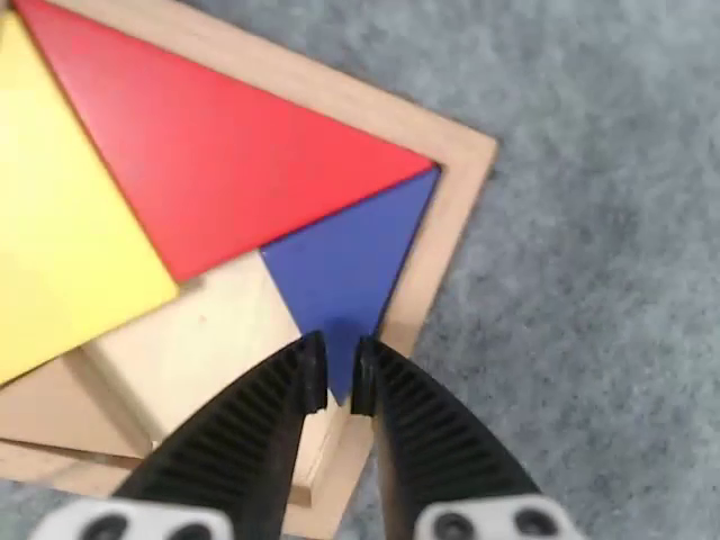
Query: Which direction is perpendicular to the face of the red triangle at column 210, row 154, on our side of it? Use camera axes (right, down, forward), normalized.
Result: x=0.15, y=0.27, z=-0.95
